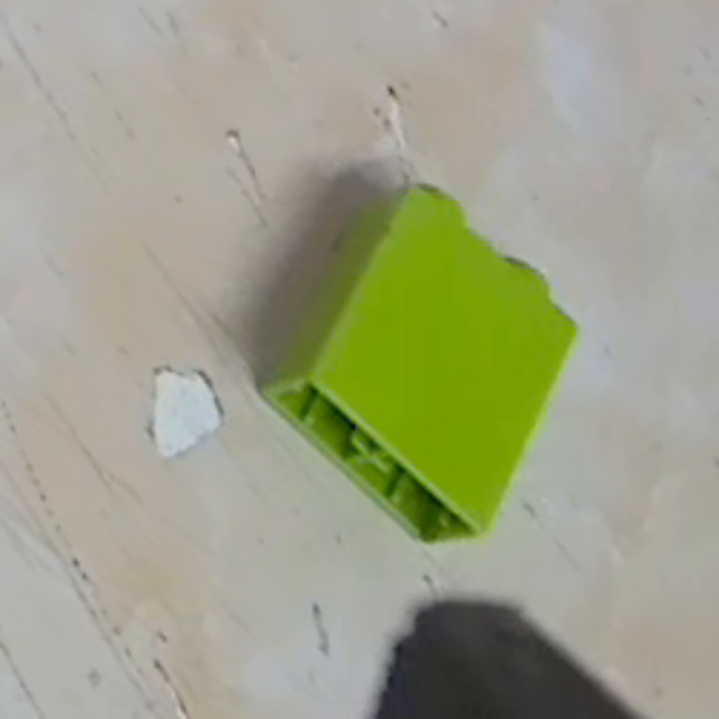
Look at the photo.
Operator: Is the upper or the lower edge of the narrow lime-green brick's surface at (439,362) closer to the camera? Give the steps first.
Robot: Normal (right, down, forward): x=0.54, y=-0.18, z=-0.82
Result: lower
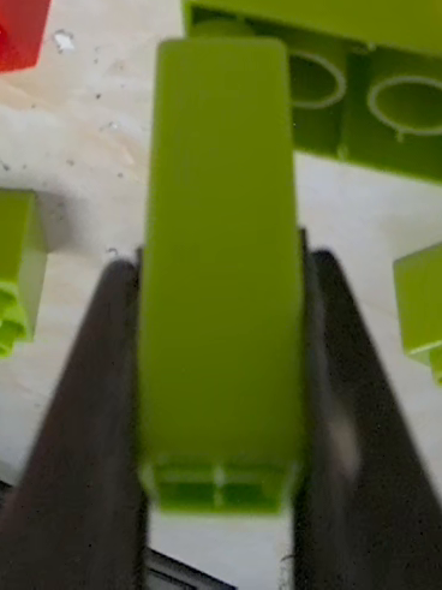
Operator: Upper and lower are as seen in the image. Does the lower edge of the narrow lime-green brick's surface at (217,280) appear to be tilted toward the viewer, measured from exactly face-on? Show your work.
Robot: Normal (right, down, forward): x=0.07, y=-0.29, z=-0.95
Result: yes
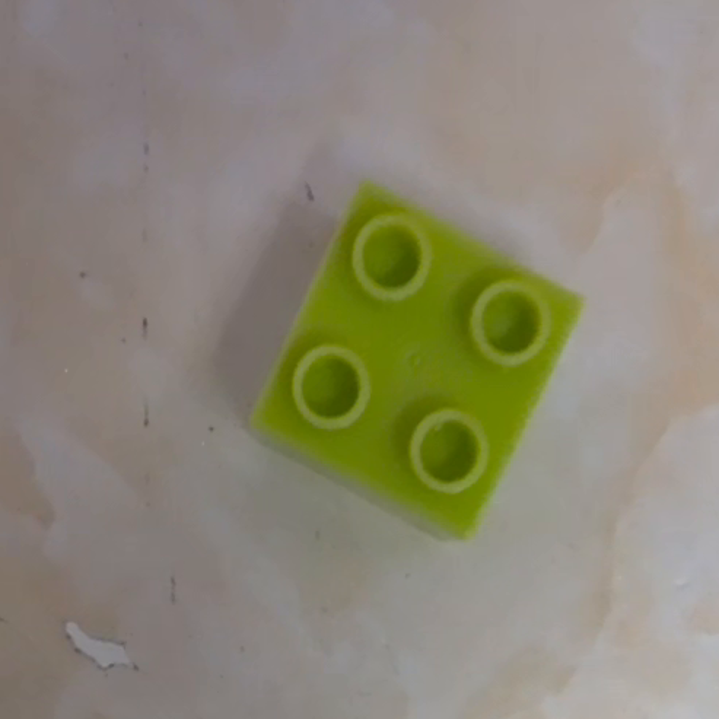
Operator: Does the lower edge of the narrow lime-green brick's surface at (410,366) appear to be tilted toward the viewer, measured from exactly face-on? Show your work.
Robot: Normal (right, down, forward): x=0.03, y=-0.19, z=-0.98
Result: yes
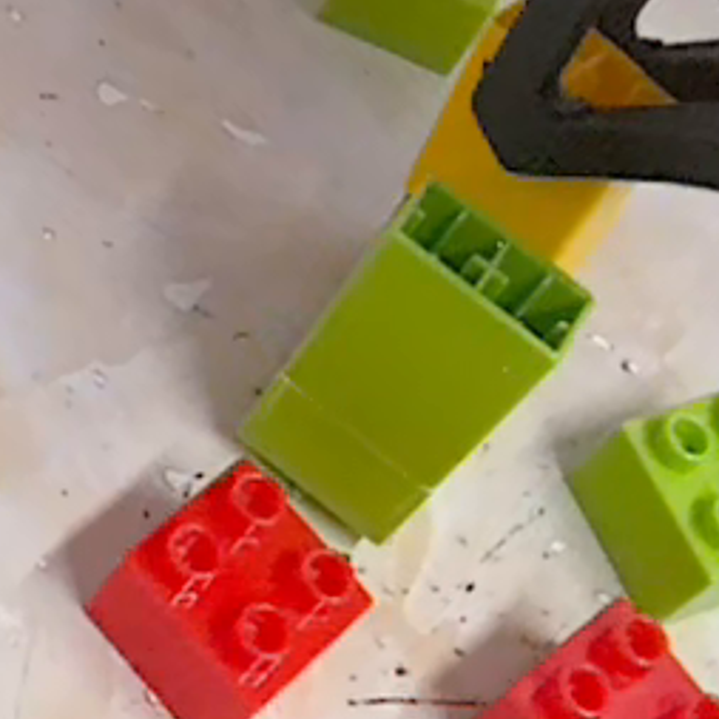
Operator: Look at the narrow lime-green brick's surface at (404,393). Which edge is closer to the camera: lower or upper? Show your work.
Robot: Normal (right, down, forward): x=-0.44, y=0.51, z=-0.74
Result: upper
